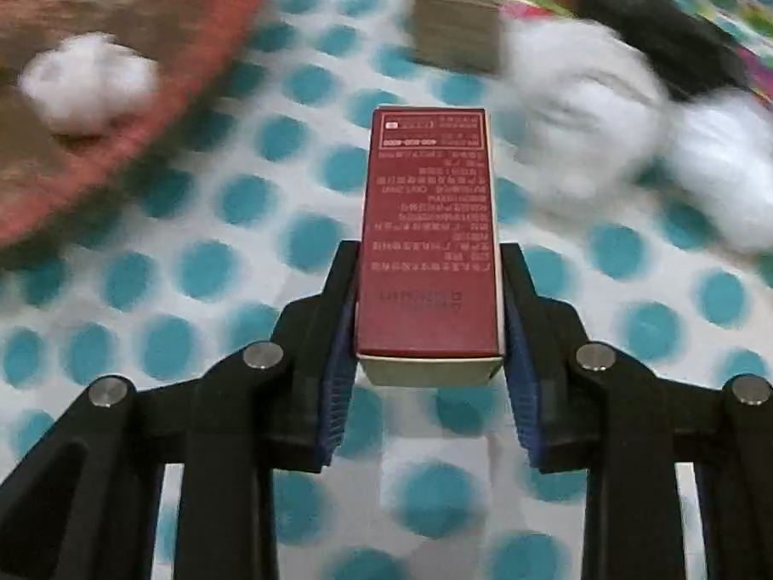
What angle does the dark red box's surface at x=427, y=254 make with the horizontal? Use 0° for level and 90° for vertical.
4 degrees.
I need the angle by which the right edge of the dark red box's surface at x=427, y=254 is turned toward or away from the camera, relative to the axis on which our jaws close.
Toward the camera by 1 degree.
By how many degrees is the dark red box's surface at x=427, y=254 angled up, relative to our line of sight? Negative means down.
25
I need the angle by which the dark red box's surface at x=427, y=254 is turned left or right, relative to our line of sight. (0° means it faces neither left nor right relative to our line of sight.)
Left by 1 degree.
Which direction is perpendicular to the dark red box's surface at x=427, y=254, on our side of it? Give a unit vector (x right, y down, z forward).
(-0.09, -0.35, -0.93)
